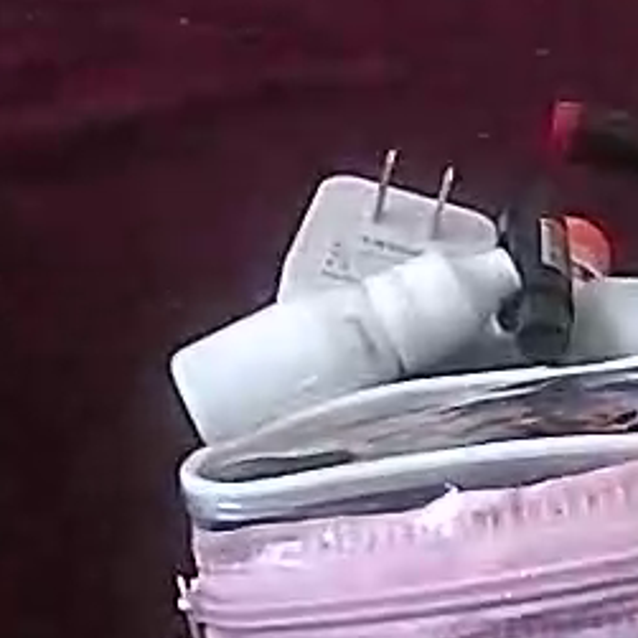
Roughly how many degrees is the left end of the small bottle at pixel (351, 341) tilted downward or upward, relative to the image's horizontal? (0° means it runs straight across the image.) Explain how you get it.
Ends: left (181, 400); right (521, 283)
Result: Down by 19°.
